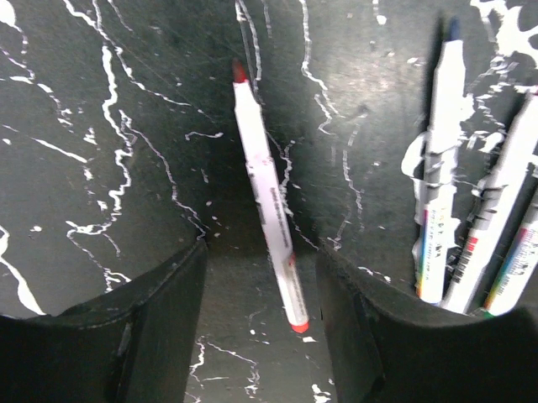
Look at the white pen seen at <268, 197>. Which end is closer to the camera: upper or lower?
Upper
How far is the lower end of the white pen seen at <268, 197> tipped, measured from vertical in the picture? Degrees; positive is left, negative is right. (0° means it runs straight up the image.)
-13
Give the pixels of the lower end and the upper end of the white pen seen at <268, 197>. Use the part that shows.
<300, 332> and <235, 59>
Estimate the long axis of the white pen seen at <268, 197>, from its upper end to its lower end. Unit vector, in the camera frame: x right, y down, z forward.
(0.20, 0.83, 0.53)
